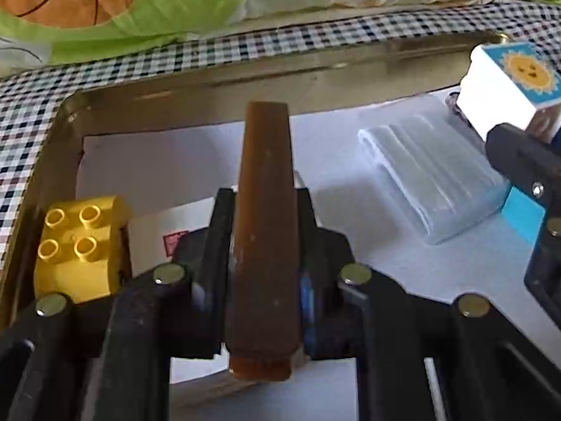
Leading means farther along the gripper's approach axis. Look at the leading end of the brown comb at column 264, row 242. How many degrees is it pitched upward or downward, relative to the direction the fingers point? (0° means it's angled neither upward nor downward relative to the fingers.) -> Upward by 16 deg.
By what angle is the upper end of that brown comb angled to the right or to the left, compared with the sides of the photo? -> To the right by 2 deg.
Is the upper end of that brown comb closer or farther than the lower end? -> Farther.
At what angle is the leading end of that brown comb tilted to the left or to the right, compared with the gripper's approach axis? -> To the right by 3 deg.
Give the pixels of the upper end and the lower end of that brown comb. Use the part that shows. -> column 270, row 102 and column 258, row 380
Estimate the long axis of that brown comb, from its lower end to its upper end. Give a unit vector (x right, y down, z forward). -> (0.00, -0.73, 0.68)
